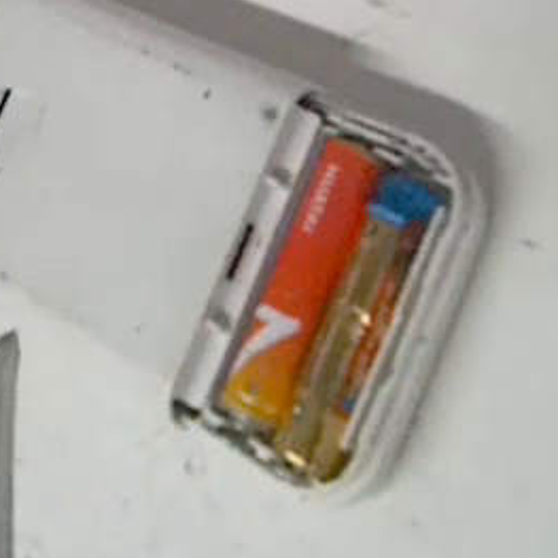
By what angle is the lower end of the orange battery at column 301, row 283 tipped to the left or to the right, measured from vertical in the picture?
Left by 22 deg

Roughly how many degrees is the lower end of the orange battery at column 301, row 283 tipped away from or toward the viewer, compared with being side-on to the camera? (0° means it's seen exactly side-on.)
Away by 3 deg

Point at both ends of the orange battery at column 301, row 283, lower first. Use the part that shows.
column 245, row 425 and column 356, row 144

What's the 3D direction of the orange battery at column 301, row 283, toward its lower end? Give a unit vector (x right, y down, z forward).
x=-0.41, y=0.91, z=0.06

